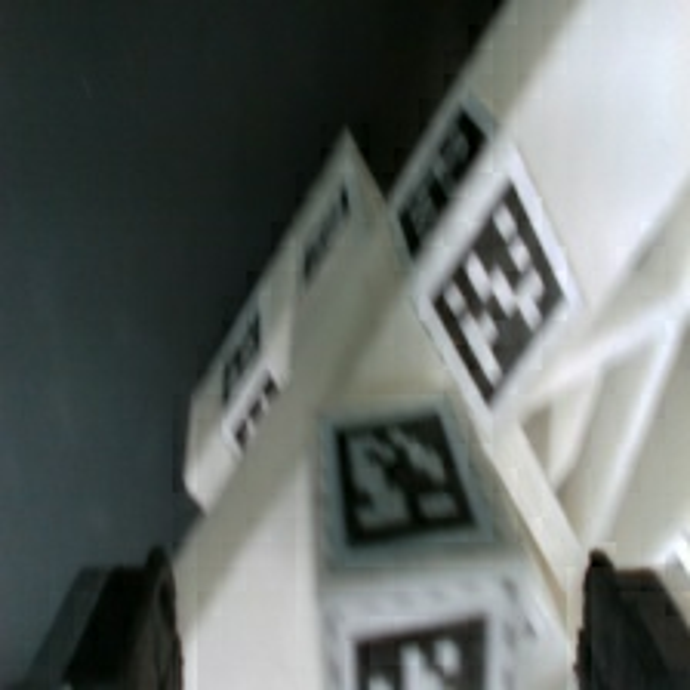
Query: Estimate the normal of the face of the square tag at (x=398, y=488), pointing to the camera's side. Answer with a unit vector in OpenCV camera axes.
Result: [-0.04, -0.90, -0.44]
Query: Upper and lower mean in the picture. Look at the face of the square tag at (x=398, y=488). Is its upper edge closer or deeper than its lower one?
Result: Deeper
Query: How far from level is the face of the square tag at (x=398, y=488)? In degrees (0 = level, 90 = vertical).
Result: 90°
